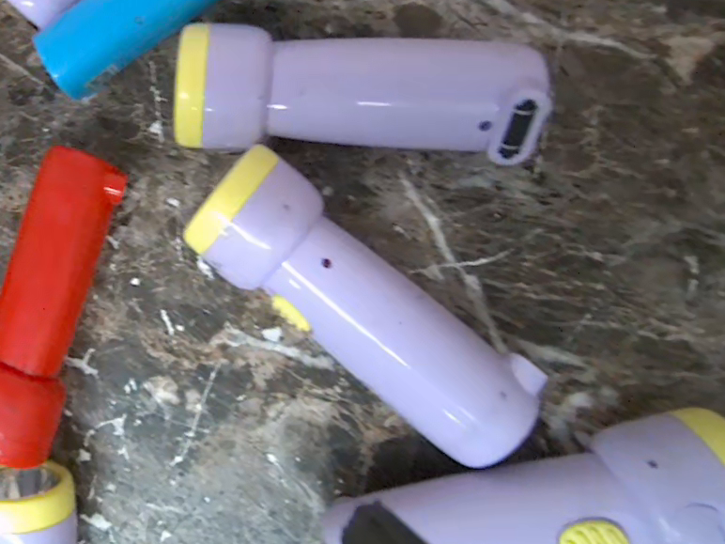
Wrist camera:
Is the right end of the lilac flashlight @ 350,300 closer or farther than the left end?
farther
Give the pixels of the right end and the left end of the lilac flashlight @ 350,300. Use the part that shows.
514,448 and 219,183
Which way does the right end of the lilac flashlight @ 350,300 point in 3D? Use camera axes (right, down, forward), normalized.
x=0.72, y=0.66, z=0.23
